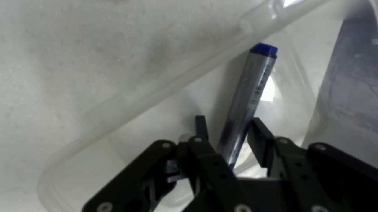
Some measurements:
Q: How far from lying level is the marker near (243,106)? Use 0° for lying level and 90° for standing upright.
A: 3 deg
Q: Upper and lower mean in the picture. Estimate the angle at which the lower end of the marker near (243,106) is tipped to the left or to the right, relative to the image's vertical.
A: Left by 20 deg
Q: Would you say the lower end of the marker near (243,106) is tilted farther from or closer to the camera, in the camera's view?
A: Farther
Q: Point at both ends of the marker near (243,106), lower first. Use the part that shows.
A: (222,164) and (266,44)
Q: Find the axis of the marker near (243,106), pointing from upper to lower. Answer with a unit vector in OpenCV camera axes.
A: x=-0.25, y=0.91, z=0.31
